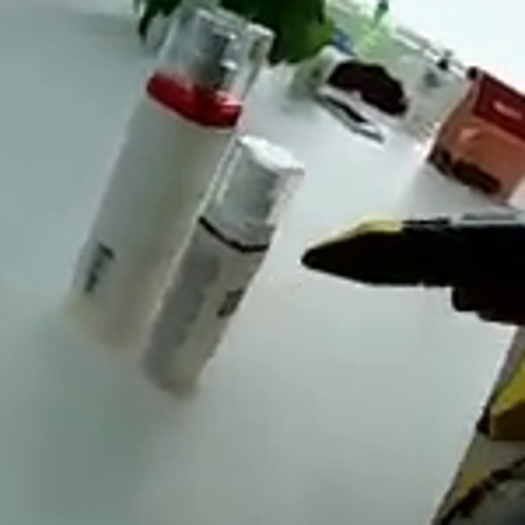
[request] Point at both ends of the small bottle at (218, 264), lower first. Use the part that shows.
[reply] (161, 384) and (274, 144)
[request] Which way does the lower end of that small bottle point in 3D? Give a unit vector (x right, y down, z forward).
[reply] x=-0.43, y=0.84, z=0.34
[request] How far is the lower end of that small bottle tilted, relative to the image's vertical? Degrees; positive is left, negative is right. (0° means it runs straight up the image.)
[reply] 25
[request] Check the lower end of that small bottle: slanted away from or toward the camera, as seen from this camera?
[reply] Away
